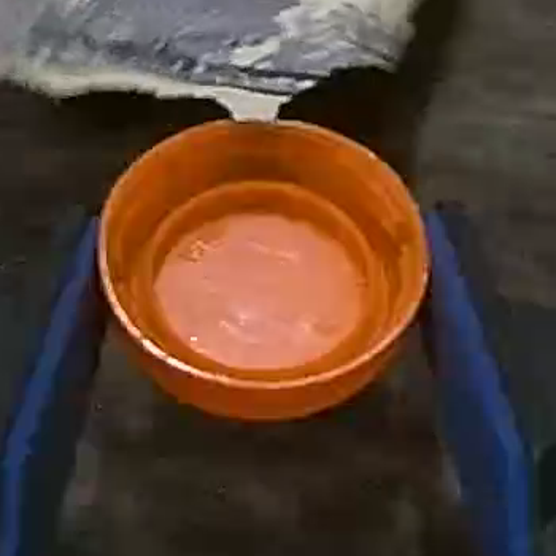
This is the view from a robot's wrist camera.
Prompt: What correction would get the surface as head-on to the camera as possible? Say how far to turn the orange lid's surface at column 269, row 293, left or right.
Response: turn it right by 3°

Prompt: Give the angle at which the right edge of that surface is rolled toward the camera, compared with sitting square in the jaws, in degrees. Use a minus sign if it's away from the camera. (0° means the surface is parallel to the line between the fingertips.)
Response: 4

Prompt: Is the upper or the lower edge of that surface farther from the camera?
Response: upper

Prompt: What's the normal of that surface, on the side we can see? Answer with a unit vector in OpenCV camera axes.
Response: [-0.05, -0.39, -0.92]

